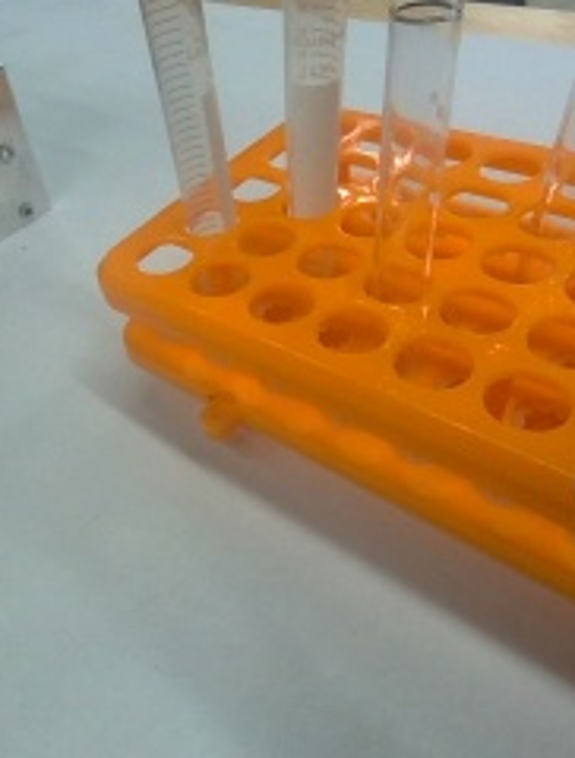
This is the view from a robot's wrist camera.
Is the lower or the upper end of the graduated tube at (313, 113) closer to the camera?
Upper.
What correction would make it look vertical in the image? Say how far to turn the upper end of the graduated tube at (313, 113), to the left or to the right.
Turn it 2 degrees left.
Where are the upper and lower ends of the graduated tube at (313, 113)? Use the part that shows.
(316, 0) and (310, 216)
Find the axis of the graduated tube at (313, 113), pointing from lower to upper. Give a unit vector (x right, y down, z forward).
x=0.00, y=-0.70, z=-0.71
